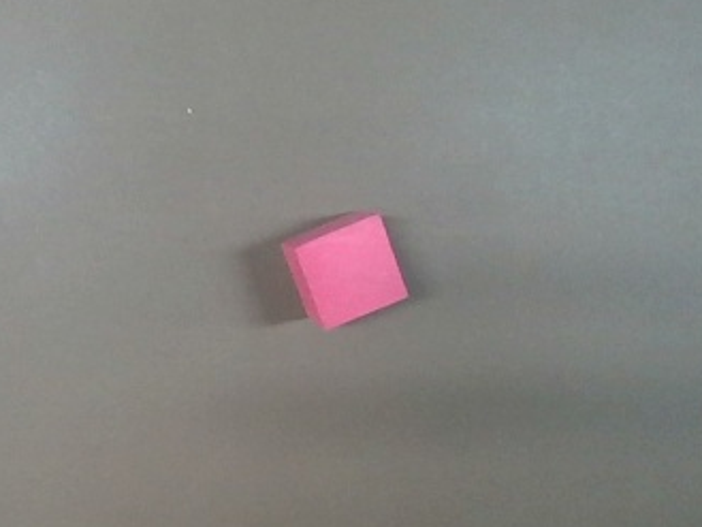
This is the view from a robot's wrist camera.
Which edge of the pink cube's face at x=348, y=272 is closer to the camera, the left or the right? the left edge
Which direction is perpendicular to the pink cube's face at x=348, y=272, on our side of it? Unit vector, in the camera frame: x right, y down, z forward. x=0.21, y=0.07, z=-0.98
